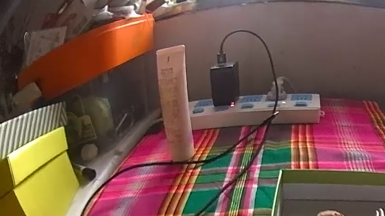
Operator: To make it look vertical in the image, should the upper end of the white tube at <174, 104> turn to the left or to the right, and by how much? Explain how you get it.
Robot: Ends: upper <169, 47>; lower <184, 160>
Result: turn it 7° right
